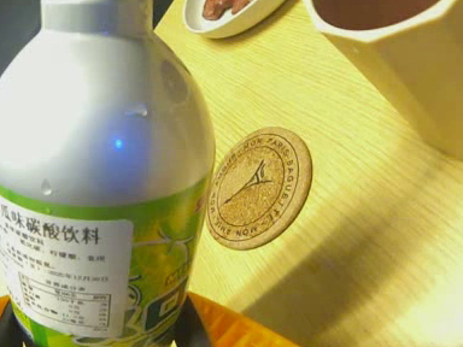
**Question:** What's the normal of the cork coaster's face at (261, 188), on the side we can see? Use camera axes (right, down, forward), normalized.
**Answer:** (-0.69, -0.35, -0.63)

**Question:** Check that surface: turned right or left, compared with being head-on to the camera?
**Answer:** Left

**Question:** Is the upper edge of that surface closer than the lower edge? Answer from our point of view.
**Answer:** No

